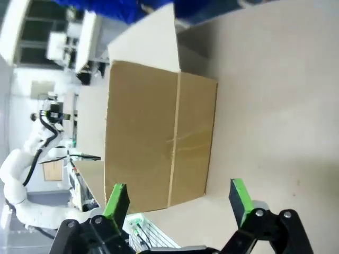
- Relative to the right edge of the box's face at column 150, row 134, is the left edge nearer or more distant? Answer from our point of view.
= Nearer.
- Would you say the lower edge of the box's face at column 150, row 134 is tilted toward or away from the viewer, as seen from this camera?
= Away.
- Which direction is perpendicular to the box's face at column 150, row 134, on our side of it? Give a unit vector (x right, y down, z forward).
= (0.54, 0.11, -0.83)
